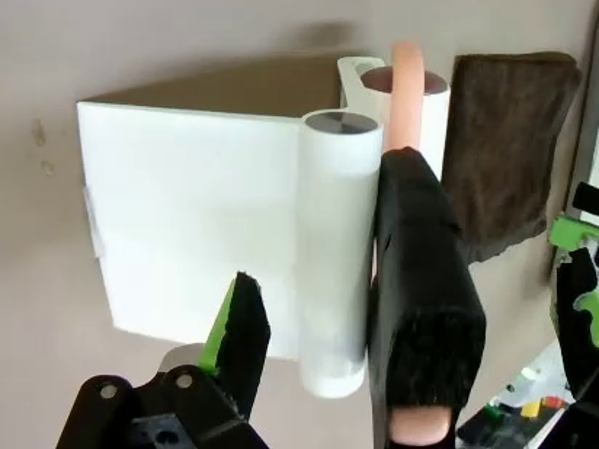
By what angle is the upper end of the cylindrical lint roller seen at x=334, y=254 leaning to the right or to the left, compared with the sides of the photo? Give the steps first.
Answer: Ends: upper x=341, y=110; lower x=327, y=397
Result: Right by 3 degrees
